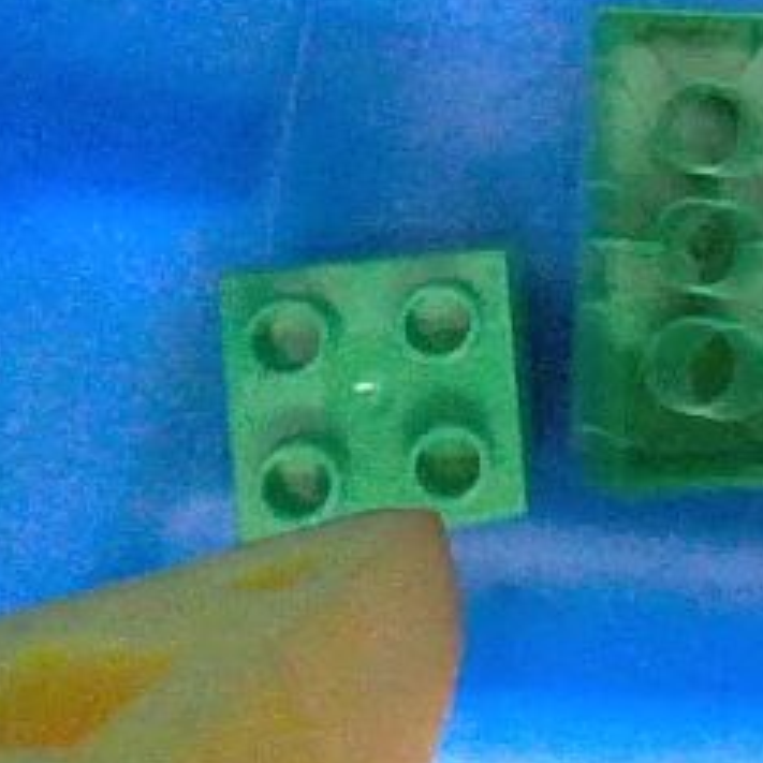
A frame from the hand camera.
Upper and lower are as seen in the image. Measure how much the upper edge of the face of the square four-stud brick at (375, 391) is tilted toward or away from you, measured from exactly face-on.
toward by 5 degrees
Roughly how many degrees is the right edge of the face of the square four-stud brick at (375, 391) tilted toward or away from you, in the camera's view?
toward by 6 degrees
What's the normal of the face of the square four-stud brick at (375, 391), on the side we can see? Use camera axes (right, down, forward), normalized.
x=-0.10, y=0.08, z=-0.99
